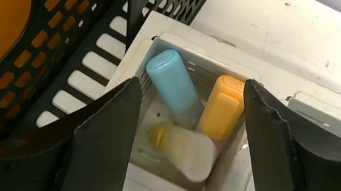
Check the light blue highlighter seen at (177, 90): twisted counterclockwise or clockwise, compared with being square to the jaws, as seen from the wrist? CCW
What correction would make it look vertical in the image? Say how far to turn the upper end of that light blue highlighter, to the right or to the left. turn it right by 27°
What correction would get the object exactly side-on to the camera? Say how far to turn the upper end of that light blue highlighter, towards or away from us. turn it away from us by 42°
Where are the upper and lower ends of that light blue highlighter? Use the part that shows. (158, 53) and (196, 127)
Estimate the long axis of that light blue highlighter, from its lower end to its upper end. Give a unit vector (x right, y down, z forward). x=-0.36, y=-0.66, z=-0.65
